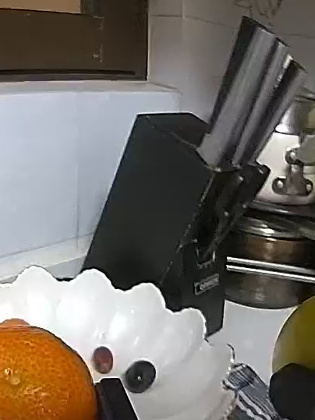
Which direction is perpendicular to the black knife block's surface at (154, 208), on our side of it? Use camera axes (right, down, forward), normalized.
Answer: x=-0.67, y=0.15, z=-0.73
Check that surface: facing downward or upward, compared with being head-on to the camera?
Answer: Down
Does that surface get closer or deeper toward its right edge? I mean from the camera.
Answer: Closer
